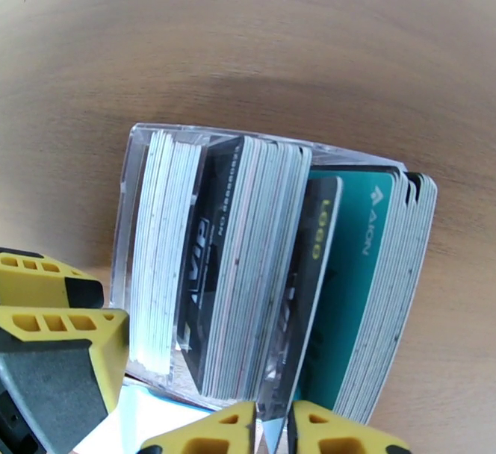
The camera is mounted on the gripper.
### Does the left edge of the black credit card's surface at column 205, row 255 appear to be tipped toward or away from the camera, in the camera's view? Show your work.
Normal (right, down, forward): x=-0.82, y=-0.11, z=-0.56
Result: away

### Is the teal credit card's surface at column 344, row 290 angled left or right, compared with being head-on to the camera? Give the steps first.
Normal (right, down, forward): x=-0.90, y=-0.13, z=-0.42
Result: left

